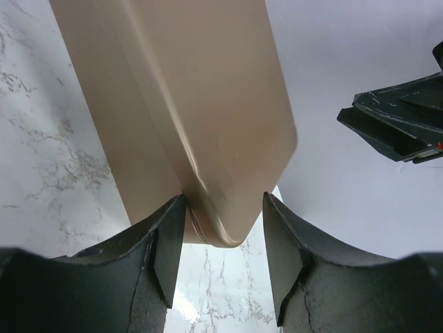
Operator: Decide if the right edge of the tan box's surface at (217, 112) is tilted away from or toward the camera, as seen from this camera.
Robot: away from the camera
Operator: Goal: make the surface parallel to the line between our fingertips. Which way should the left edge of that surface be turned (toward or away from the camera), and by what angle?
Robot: turn it away from the camera by 57 degrees
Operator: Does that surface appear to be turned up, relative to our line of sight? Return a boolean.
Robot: true
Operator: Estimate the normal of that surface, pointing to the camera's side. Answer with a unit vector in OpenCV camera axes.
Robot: x=0.83, y=-0.13, z=-0.54
